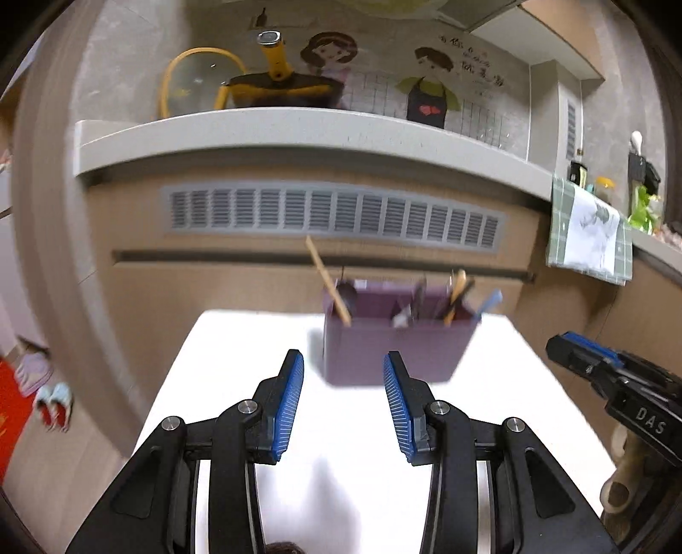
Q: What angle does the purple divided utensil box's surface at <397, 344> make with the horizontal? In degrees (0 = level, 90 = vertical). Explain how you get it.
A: Normal (right, down, forward): x=0.08, y=0.44, z=-0.89
Up: x=0.10, y=-0.90, z=-0.42
Result: 89 degrees.
